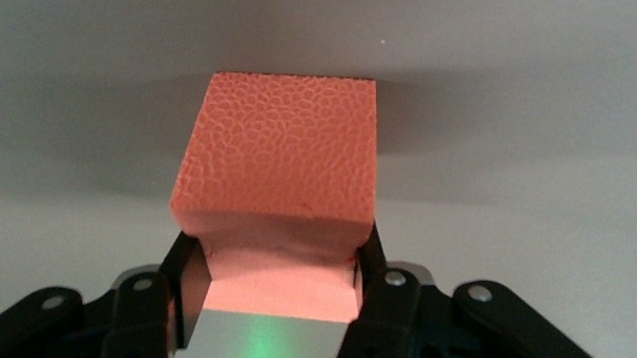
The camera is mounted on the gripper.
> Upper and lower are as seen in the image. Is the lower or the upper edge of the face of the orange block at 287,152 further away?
Upper
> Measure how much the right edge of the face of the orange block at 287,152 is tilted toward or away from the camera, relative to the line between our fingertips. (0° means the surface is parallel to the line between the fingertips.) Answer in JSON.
{"direction": "none", "degrees": 0}
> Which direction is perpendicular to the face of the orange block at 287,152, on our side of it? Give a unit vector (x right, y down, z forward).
(0.00, -0.52, -0.85)
